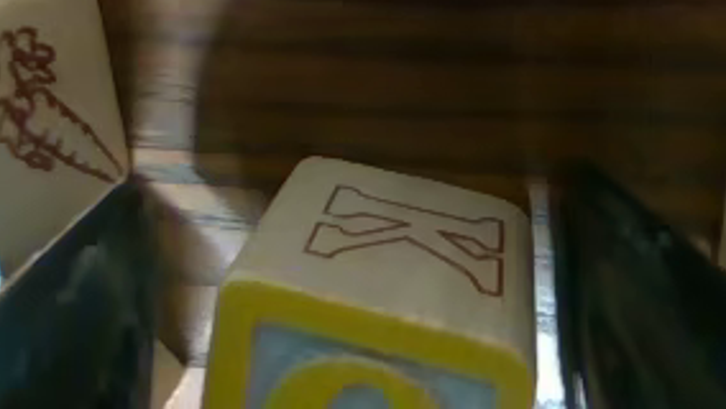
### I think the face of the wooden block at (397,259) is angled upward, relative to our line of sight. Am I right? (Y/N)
Y

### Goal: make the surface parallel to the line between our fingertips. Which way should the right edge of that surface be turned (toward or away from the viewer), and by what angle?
Turn it toward the viewer by 6°.

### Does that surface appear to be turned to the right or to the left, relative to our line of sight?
Right.

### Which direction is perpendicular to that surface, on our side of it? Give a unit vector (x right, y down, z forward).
(0.13, -0.89, -0.45)

